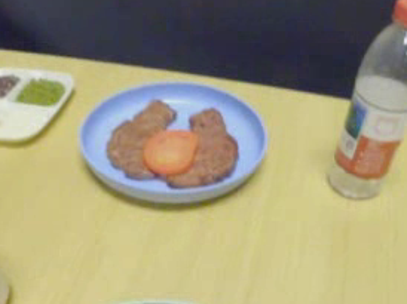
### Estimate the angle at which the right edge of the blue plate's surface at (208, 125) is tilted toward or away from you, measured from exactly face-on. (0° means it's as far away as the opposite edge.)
1 deg away

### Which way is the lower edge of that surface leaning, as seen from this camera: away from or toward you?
toward

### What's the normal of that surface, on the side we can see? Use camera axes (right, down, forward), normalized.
(0.00, -0.74, -0.67)

